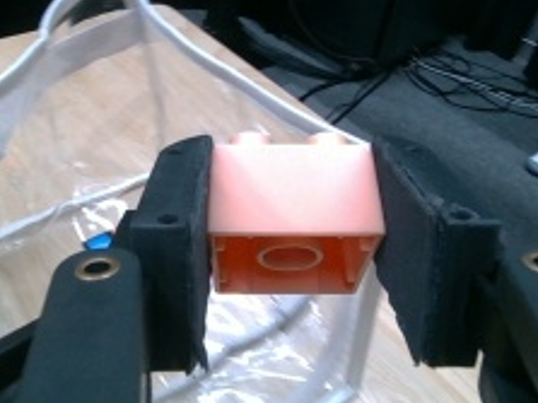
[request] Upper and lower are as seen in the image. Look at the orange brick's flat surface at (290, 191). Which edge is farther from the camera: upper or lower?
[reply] the upper edge
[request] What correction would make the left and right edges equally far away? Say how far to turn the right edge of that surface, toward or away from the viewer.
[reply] turn it 4° toward the viewer
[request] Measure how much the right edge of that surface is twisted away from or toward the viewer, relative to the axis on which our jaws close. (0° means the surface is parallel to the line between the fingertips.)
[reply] 1° toward the viewer
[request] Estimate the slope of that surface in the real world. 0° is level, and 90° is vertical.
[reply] 19°
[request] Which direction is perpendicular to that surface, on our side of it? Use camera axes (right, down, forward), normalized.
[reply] [0.03, -0.46, -0.89]
